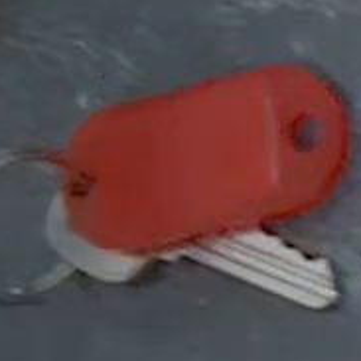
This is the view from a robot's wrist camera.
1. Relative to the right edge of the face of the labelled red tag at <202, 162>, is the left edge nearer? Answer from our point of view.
No
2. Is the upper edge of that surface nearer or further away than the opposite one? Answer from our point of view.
Further away
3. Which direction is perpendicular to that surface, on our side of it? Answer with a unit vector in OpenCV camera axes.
(-0.68, -0.24, -0.69)
